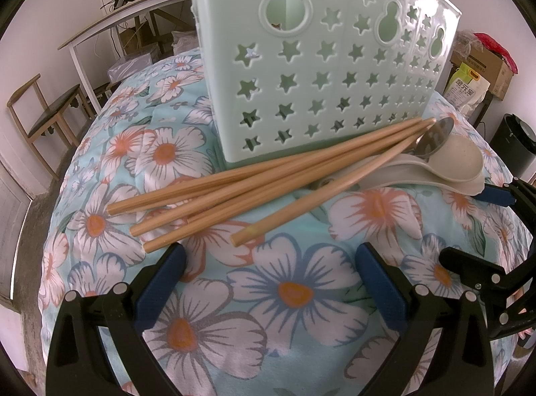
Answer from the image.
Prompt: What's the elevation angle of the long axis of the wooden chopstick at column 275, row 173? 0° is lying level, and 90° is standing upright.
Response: 4 deg

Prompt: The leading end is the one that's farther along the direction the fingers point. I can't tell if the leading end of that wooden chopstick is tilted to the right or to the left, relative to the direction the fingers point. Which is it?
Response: right

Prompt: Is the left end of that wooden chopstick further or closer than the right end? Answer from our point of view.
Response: closer

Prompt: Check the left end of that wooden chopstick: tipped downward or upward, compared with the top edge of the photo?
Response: down

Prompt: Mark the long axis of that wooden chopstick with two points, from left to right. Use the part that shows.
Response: column 130, row 233 and column 421, row 119

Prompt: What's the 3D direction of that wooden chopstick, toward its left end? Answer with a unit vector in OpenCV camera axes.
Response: (-0.91, 0.38, -0.17)

